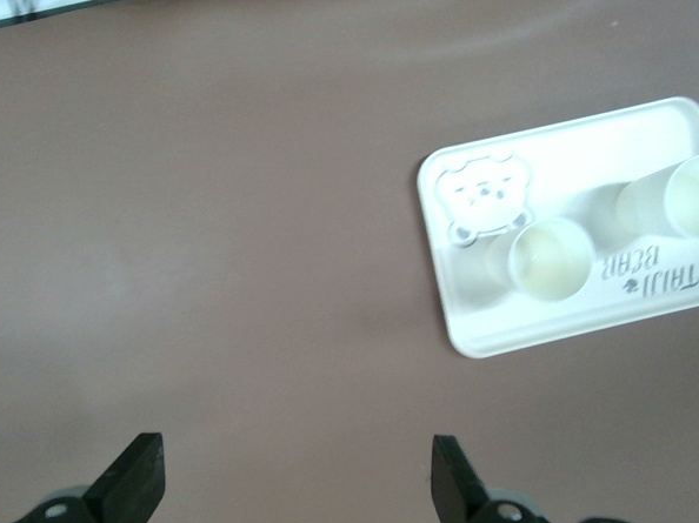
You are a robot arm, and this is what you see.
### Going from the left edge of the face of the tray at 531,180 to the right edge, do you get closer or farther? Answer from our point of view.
Farther

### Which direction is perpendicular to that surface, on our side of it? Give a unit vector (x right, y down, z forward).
x=0.10, y=0.01, z=-1.00

